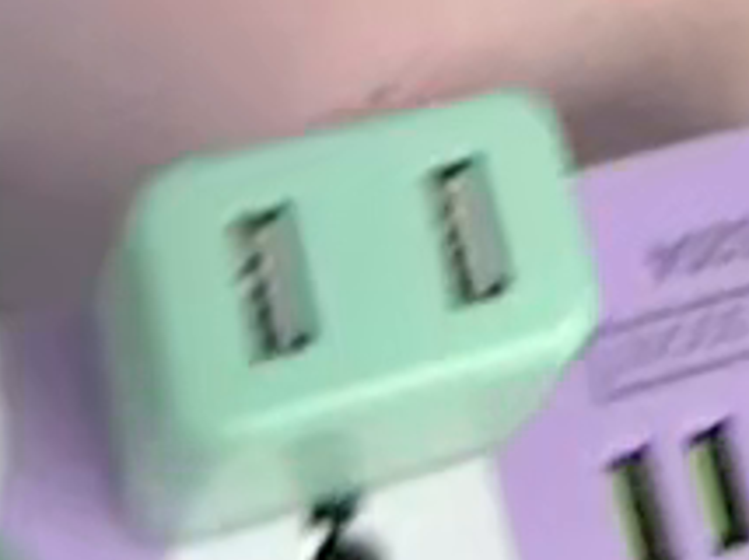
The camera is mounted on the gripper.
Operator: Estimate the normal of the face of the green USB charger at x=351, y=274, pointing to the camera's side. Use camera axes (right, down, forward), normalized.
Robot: x=0.14, y=-0.14, z=-0.98
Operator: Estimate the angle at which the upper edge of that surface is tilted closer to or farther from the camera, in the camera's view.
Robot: Farther by 8°.
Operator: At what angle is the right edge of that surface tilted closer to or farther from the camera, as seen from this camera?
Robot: Farther by 8°.
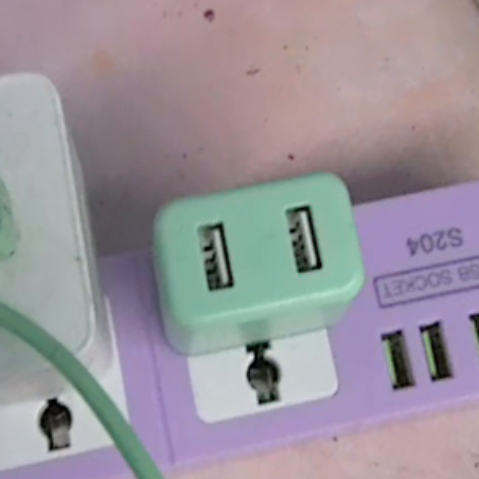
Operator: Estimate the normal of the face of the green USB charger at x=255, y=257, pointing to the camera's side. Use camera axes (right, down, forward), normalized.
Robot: x=0.02, y=-0.13, z=-0.99
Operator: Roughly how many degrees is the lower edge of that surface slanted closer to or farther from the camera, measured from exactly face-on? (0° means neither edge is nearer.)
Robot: Closer by 7°.
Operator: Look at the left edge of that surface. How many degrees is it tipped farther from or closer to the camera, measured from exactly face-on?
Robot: Closer by 2°.
